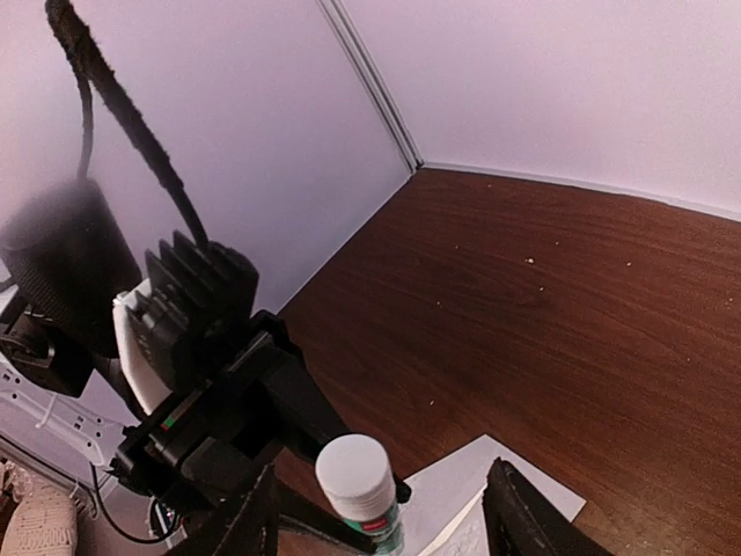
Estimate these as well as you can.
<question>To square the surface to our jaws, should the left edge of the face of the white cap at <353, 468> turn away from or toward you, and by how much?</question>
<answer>Turn it 8° toward me</answer>
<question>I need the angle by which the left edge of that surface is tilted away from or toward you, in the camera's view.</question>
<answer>13° away</answer>
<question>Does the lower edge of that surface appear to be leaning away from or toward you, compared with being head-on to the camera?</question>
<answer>Toward</answer>
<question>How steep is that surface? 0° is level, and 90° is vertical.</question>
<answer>16°</answer>
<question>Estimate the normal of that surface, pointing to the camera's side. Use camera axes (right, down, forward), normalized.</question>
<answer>(-0.17, -0.72, -0.67)</answer>
